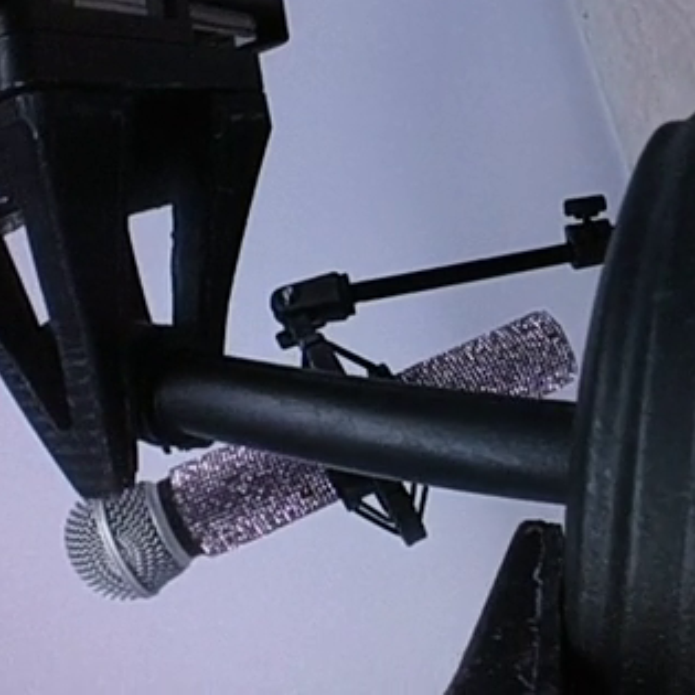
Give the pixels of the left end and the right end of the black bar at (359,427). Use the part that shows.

(151,377) and (569,462)

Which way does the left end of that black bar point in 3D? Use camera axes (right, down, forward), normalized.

[-0.86, -0.13, 0.50]

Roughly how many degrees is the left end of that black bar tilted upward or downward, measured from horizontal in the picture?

12° up

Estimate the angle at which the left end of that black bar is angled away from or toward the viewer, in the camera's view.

30° away

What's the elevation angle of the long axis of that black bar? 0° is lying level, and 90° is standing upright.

57°

